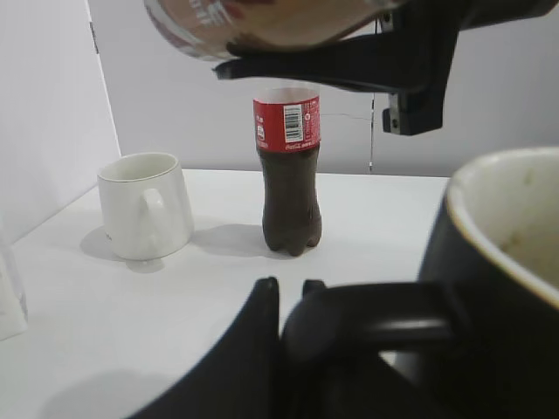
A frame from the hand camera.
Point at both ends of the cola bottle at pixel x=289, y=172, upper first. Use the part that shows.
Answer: x=285, y=87 and x=293, y=255
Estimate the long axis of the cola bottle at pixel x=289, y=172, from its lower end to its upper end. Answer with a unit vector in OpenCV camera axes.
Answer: [-0.05, -0.88, -0.46]
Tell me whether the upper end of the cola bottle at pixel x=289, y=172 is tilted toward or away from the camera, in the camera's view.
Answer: Toward.
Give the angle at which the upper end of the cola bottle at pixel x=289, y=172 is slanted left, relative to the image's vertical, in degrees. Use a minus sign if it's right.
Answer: 3
